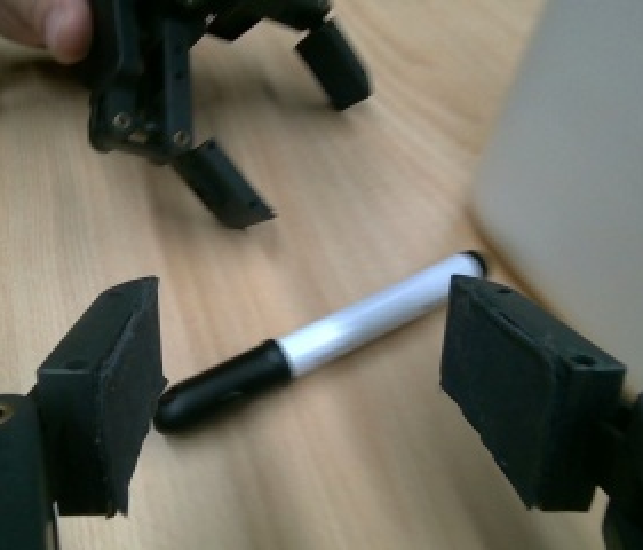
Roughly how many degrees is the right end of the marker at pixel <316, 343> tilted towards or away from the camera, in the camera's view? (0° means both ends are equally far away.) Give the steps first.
Ends: right <484, 263>; left <153, 420>
Axis, left to right (right, down, forward): x=0.84, y=-0.36, z=0.40
Result: 22° away from the camera

